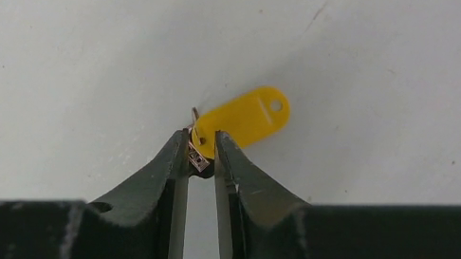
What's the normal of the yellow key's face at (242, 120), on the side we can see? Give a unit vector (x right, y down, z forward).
[0.10, -0.08, -0.99]
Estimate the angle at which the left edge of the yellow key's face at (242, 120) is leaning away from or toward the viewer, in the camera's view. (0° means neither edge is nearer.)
8 degrees toward the viewer
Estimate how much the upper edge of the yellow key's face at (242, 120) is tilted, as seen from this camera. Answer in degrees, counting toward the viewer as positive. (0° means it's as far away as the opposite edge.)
-6
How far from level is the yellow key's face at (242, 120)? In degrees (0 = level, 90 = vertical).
2 degrees
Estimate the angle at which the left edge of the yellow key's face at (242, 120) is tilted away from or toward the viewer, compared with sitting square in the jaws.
2 degrees toward the viewer
